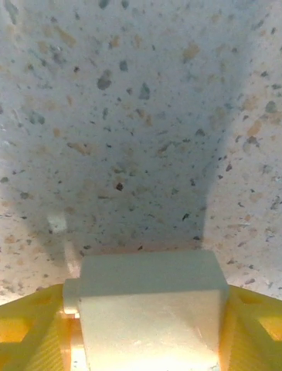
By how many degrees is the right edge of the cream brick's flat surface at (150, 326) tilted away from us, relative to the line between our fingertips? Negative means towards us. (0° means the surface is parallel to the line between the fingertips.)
3
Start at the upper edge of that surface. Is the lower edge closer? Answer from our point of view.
Nope
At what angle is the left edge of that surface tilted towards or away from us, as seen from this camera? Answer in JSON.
{"direction": "towards", "degrees": 6}
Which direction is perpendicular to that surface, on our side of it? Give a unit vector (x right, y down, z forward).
(0.05, 0.32, -0.95)
